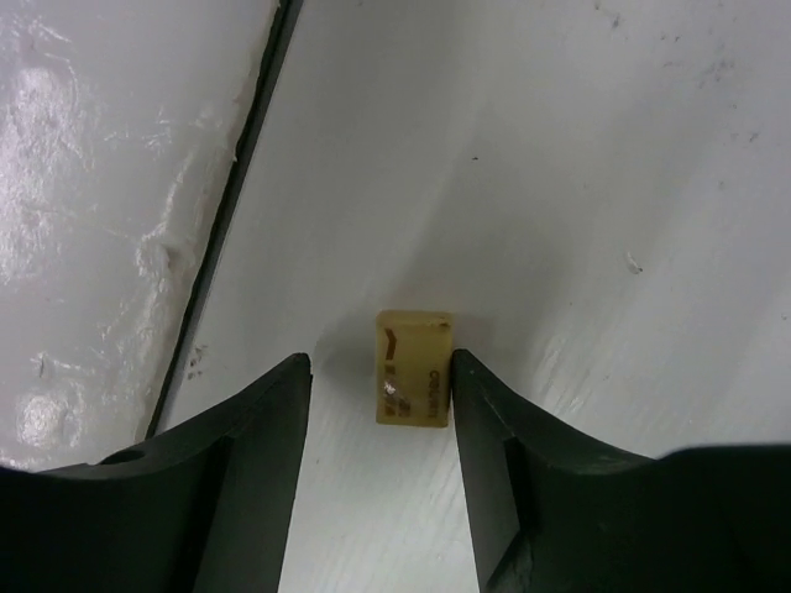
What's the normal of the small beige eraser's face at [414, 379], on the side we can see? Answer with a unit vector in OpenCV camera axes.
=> [-0.13, 0.21, -0.97]
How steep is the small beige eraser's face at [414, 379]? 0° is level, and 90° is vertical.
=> 1 deg
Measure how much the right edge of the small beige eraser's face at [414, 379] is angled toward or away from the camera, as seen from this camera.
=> Toward by 6 deg
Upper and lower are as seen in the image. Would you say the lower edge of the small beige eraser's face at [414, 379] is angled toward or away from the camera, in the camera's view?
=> Away
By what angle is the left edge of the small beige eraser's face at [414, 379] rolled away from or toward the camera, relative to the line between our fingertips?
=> Away by 7 deg
